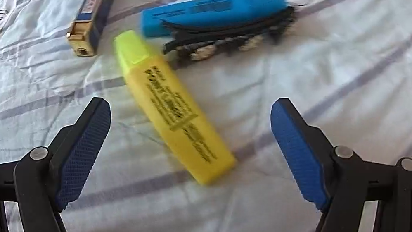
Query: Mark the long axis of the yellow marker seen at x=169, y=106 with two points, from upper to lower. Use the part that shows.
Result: x=122, y=33 and x=219, y=176
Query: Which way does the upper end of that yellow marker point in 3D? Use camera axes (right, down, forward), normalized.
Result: [-0.57, -0.77, 0.29]
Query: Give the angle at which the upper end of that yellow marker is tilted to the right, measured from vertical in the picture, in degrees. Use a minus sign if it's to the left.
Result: -34
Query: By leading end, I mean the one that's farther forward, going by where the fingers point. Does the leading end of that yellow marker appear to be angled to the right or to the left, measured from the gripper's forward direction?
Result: To the left.
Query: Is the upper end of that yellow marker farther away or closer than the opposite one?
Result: Farther away.
